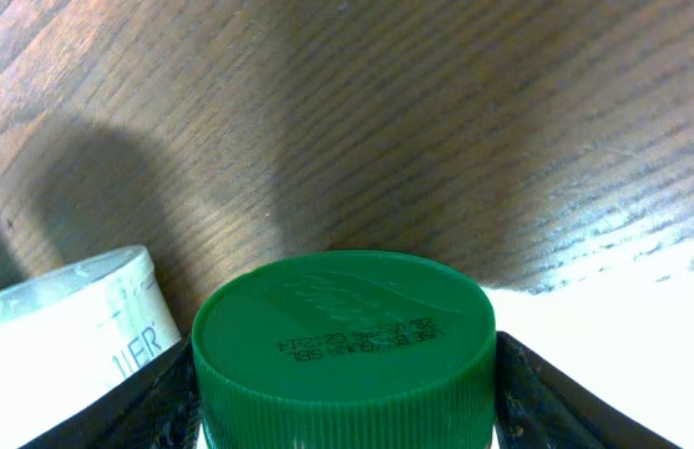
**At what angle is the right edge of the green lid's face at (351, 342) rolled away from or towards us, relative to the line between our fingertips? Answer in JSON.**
{"direction": "towards", "degrees": 3}

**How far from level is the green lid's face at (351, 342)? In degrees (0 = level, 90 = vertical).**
85 degrees

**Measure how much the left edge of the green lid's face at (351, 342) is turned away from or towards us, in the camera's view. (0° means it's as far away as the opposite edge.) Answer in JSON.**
{"direction": "away", "degrees": 2}

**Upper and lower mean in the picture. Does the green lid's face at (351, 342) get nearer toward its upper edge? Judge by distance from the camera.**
no

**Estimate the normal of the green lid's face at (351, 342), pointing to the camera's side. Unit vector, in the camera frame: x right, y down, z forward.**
[-0.03, -0.92, -0.38]

